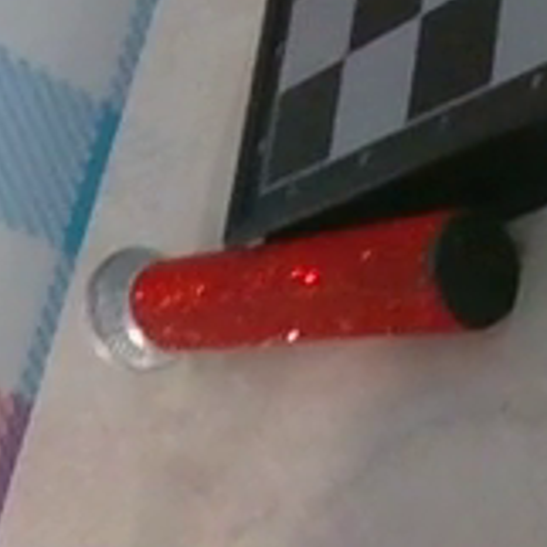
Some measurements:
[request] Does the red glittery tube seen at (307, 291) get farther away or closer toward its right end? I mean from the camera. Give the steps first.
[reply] Ends: right (519, 265); left (93, 318)
Axis, left to right (right, down, forward): x=0.60, y=-0.09, z=-0.80
Result: closer
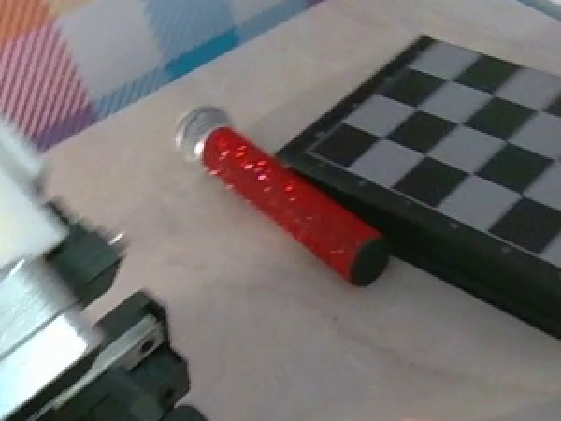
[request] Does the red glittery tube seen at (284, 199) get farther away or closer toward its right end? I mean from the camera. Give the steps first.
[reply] Ends: right (382, 272); left (181, 122)
Axis, left to right (right, down, forward): x=0.60, y=0.44, z=-0.66
Result: closer
